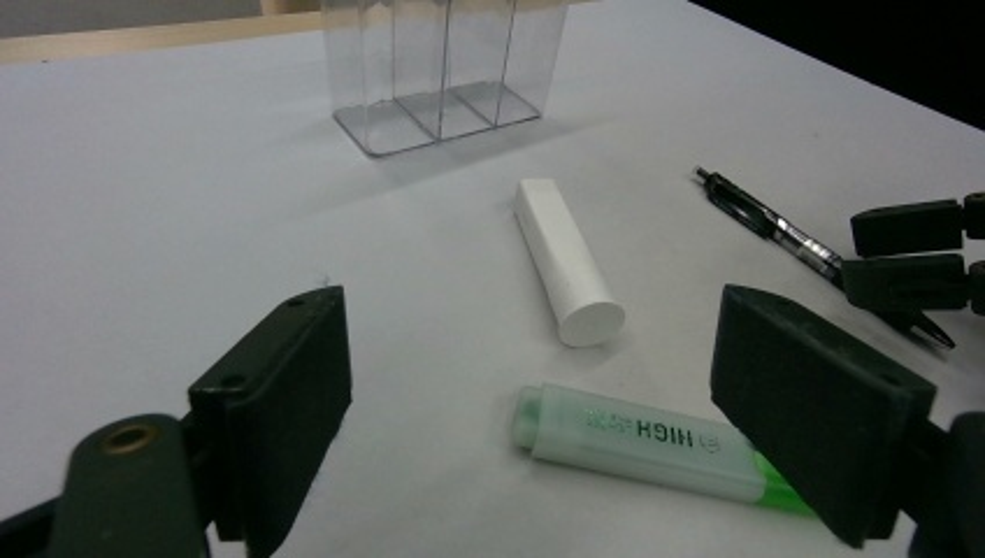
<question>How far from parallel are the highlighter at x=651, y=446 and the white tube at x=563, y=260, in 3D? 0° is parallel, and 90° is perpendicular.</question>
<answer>68 degrees</answer>
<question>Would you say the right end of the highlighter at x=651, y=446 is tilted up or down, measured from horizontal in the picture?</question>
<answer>Down</answer>
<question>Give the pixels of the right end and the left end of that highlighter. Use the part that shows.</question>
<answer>x=814, y=486 and x=515, y=413</answer>
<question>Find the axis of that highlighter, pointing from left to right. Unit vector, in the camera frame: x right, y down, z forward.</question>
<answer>x=0.97, y=0.23, z=-0.04</answer>
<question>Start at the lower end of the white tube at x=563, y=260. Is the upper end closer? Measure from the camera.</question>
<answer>No</answer>
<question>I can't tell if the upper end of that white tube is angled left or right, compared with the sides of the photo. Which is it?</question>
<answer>Left</answer>
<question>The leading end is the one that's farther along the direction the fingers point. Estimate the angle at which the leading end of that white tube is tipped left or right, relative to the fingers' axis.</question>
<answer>Left by 12 degrees</answer>
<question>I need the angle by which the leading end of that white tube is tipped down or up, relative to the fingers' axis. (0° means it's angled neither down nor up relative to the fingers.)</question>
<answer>Up by 27 degrees</answer>
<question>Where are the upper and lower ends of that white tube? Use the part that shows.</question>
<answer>x=528, y=178 and x=598, y=343</answer>
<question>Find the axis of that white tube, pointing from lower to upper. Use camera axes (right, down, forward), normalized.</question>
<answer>x=-0.19, y=-0.69, z=0.70</answer>
